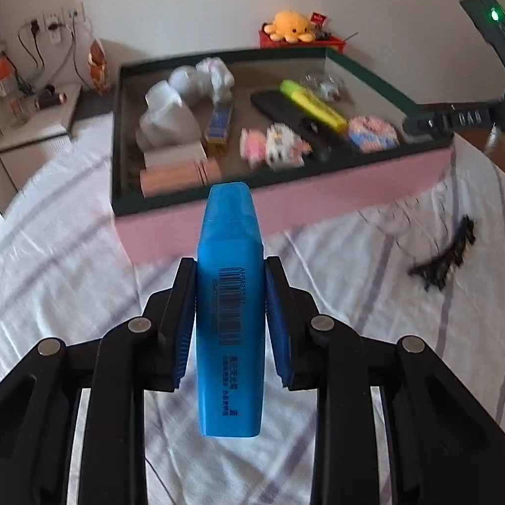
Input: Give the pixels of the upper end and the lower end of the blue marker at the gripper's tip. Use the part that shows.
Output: (231,182) and (229,437)
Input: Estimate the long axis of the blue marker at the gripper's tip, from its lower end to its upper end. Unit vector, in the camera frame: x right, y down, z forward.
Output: (-0.01, -0.99, 0.13)
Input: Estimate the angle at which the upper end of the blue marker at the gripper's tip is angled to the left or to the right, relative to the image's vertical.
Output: 0°
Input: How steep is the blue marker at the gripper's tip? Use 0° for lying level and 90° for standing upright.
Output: 27°
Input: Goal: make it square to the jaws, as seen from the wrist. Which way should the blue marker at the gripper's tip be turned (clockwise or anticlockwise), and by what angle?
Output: 0°
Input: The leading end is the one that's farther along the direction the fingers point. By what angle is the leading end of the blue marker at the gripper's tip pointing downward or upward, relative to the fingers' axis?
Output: up by 55°
